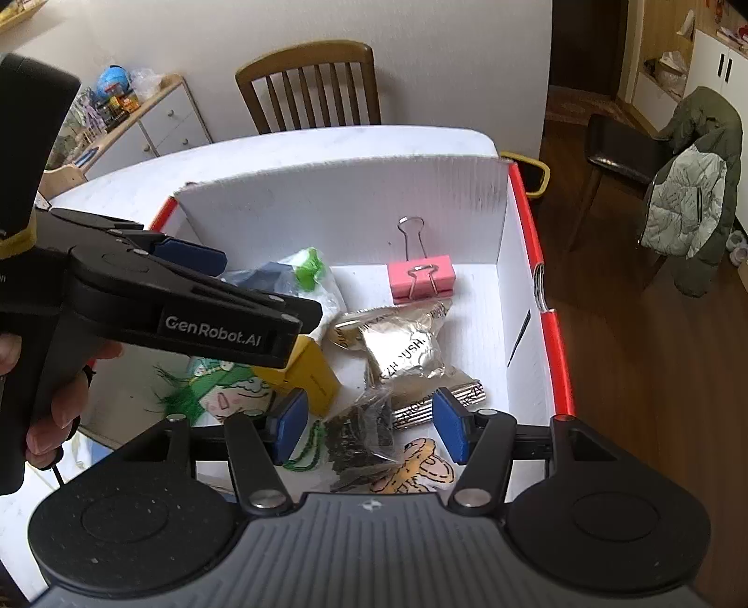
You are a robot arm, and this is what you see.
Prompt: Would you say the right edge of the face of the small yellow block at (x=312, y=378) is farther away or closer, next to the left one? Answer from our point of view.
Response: farther away

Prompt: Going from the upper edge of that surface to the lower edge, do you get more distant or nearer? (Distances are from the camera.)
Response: more distant

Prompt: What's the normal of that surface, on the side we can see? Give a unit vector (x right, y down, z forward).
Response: [0.89, 0.27, -0.37]

